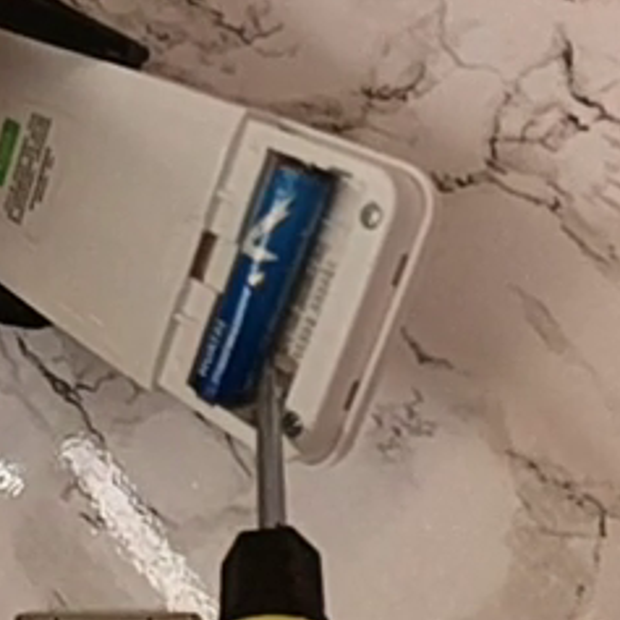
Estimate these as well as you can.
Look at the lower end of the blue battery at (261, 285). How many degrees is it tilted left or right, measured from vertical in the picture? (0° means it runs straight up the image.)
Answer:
left by 21°
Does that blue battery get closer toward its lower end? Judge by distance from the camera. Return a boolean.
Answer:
false
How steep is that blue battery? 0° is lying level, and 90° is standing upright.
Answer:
19°
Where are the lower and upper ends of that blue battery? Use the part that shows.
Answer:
(216, 405) and (305, 165)
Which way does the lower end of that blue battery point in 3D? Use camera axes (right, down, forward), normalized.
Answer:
(-0.36, 0.92, 0.16)
